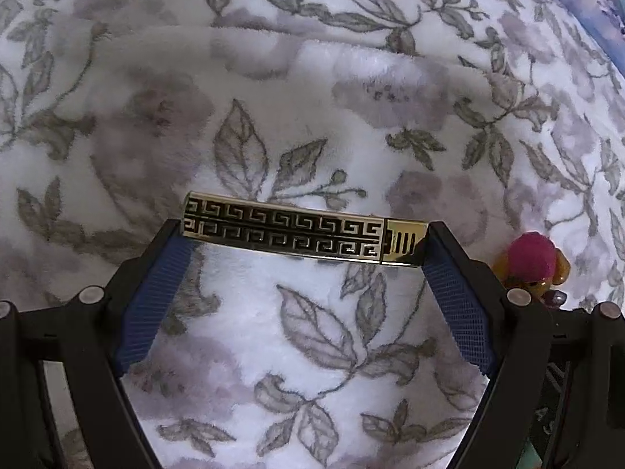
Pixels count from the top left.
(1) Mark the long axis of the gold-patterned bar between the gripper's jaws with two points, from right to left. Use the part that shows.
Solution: column 425, row 246 and column 183, row 213
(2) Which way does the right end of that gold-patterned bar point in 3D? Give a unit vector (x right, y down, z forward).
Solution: (0.99, 0.13, 0.11)
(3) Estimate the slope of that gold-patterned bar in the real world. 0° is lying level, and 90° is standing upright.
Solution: 8 deg
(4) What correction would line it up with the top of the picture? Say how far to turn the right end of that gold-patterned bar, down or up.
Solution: turn it 8 deg up
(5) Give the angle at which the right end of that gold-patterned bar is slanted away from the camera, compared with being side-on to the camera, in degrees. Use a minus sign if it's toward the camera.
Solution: 5
